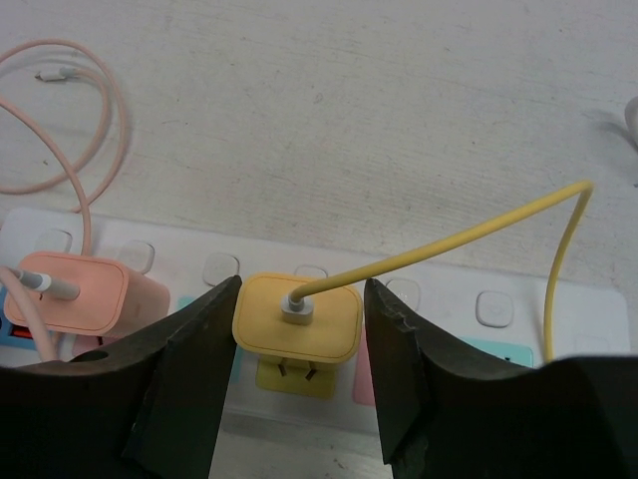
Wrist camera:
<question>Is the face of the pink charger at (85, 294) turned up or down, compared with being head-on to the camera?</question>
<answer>Up</answer>
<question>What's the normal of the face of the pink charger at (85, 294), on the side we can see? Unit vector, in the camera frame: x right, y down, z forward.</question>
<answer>x=0.02, y=-0.34, z=-0.94</answer>
